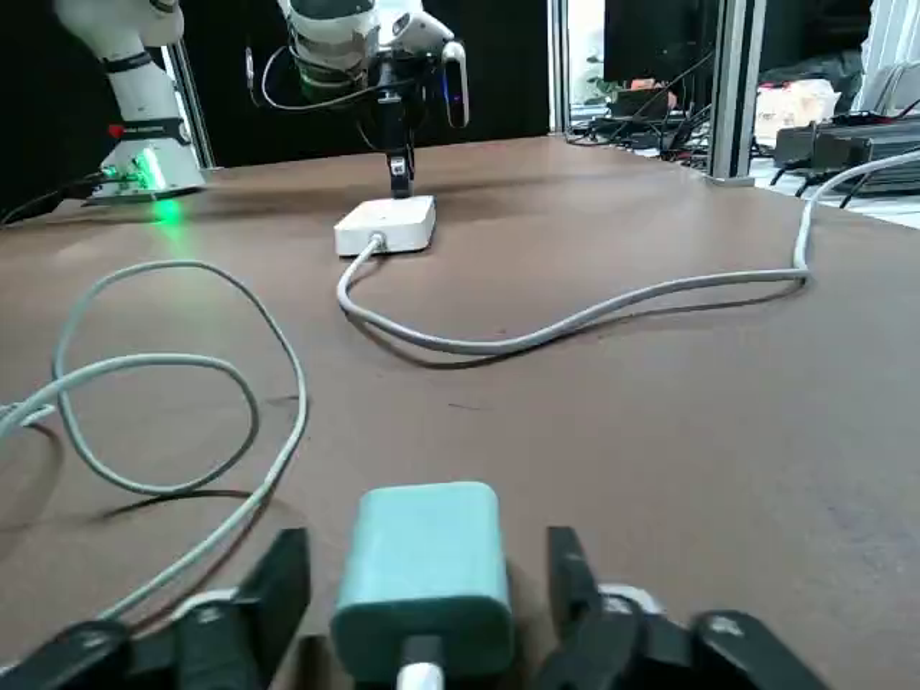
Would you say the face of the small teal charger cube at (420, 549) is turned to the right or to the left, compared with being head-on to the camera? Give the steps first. Normal (right, down, forward): (-0.08, -0.91, -0.41)
Result: Left.
